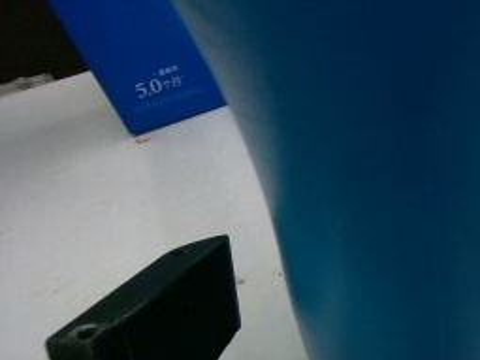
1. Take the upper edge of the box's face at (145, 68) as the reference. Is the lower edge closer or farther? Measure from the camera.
farther
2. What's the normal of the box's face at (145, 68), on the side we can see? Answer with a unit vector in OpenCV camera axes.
[0.24, 0.44, -0.86]
